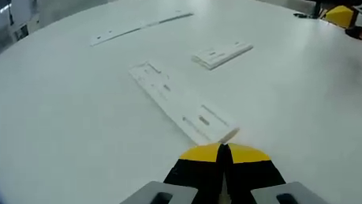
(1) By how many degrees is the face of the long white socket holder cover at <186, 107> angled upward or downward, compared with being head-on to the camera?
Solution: 47° up.
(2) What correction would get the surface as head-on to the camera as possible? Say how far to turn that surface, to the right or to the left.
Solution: Turn it 8° right.
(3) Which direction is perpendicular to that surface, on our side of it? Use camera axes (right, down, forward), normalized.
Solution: x=-0.12, y=-0.74, z=-0.66
